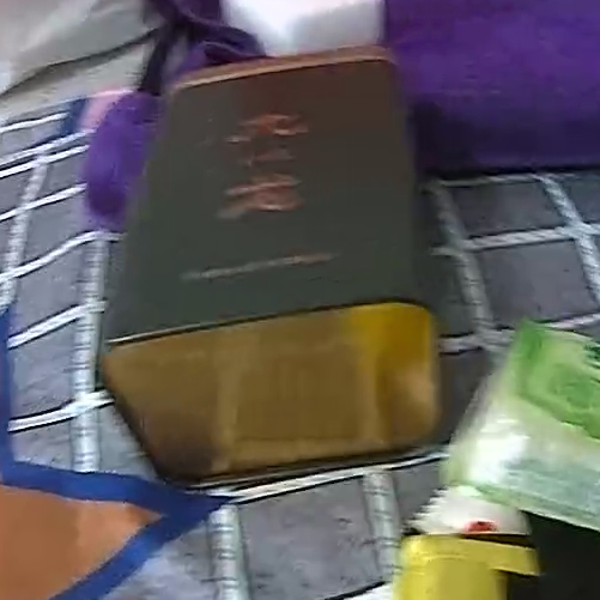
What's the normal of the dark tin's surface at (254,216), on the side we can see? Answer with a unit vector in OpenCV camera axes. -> [-0.17, -0.69, -0.71]
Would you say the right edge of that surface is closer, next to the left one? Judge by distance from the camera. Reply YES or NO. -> YES
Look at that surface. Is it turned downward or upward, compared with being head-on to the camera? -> Up
